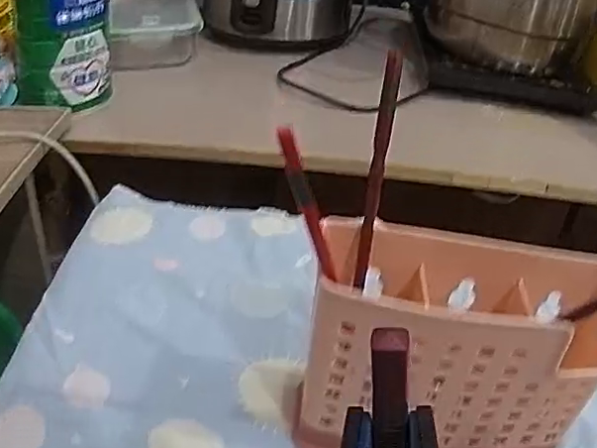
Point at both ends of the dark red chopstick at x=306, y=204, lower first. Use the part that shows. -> x=332, y=282 and x=281, y=127
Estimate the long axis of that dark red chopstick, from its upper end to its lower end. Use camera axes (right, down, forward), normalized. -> [0.29, 0.82, 0.49]
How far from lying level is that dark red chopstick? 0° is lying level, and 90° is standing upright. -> 67°
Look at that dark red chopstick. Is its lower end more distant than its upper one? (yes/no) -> yes
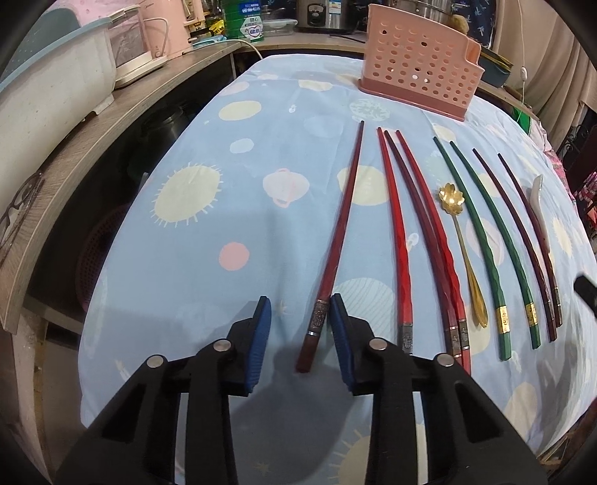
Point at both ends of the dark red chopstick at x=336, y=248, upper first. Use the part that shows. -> x=362, y=120 and x=301, y=373
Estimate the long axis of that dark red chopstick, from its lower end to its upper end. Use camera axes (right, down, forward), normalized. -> [0.28, -0.83, 0.48]
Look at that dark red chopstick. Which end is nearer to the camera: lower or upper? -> lower
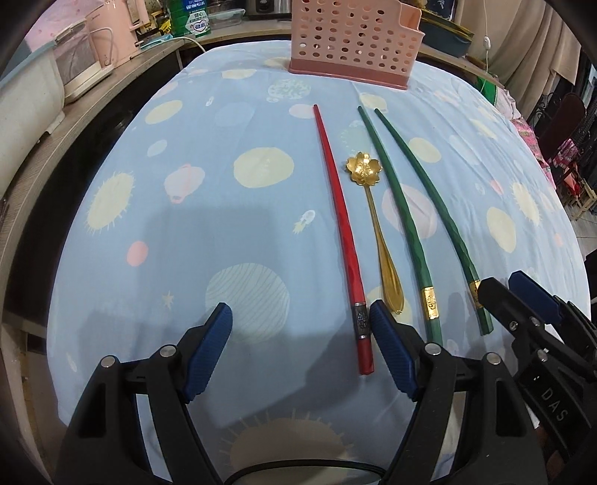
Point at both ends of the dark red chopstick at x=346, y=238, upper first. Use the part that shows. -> x=314, y=104 and x=367, y=374
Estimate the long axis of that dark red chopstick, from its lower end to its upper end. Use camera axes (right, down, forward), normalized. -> [-0.08, -0.88, 0.46]
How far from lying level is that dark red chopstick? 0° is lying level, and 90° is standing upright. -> 1°
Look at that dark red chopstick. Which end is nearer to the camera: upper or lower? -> lower
